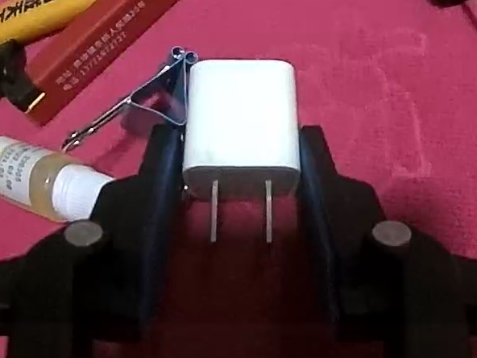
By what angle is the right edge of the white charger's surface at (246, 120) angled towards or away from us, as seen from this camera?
2° towards

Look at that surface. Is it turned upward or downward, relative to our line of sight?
up

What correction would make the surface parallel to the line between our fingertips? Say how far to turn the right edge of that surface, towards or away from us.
turn it 3° away from us

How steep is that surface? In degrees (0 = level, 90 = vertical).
15°

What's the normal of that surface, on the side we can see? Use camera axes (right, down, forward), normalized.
[-0.04, -0.40, -0.92]

